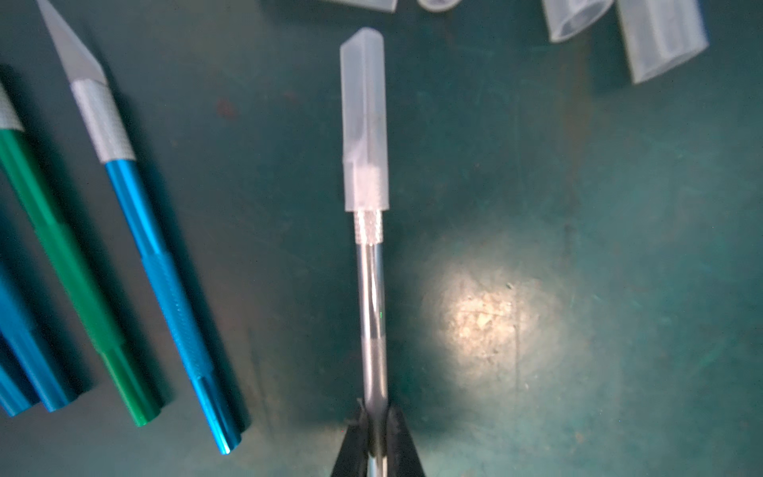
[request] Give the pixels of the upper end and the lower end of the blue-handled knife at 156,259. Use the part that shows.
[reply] 55,1 and 231,450
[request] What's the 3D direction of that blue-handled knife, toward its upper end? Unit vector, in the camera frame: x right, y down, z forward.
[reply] [-0.26, -0.96, -0.12]
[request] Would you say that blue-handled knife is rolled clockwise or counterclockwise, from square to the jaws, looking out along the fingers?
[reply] Counterclockwise
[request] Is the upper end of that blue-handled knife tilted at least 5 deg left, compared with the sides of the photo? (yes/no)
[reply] Yes
